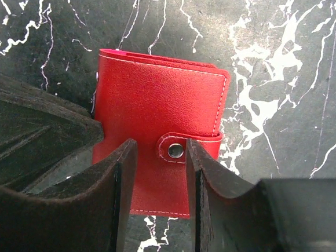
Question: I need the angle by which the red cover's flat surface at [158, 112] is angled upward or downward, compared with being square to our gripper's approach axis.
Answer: Up by 33 degrees.

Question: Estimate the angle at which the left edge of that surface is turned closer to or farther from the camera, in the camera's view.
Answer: 0 degrees.

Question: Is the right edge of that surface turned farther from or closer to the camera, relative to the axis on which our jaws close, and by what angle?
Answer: Farther by 2 degrees.

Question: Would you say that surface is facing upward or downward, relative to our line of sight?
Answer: Down.

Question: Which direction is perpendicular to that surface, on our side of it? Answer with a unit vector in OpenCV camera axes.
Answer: [0.03, 0.34, -0.94]

